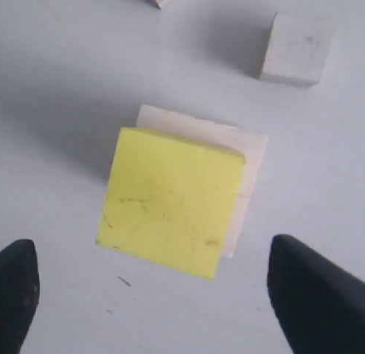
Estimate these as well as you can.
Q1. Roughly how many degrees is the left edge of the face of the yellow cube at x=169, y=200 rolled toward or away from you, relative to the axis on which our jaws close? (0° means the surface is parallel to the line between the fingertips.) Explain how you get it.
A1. Normal (right, down, forward): [-0.13, 0.13, -0.98]
Line between the fingertips: [0.99, 0.02, 0.11]
Result: away from me by 14 degrees

